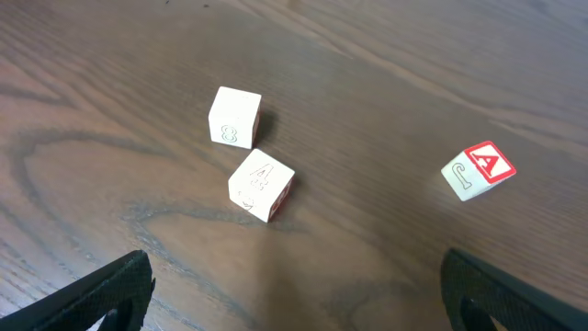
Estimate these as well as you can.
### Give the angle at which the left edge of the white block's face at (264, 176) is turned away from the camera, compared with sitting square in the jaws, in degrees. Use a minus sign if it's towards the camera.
-9

